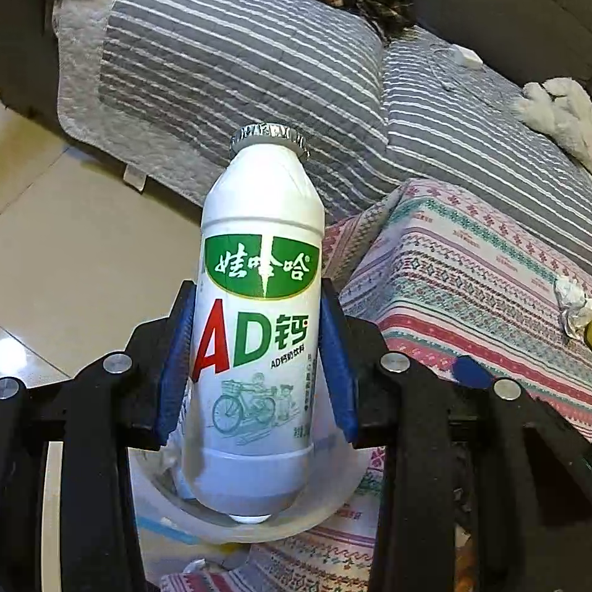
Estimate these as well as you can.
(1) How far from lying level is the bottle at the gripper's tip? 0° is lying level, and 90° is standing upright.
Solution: 24 degrees
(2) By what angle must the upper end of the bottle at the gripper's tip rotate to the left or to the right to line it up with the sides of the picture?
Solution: turn it 5 degrees left
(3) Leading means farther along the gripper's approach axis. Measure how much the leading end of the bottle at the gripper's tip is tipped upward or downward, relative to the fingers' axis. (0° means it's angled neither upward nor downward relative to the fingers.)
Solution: 59 degrees up
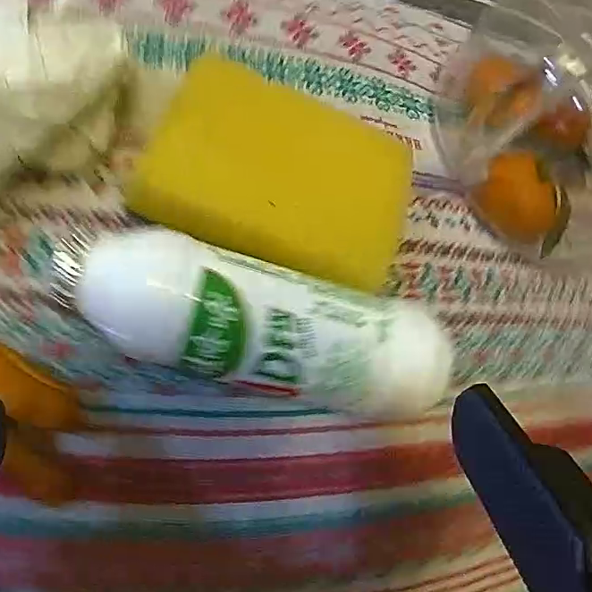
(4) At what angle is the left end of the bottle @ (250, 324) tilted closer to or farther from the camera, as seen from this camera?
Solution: 6 degrees closer
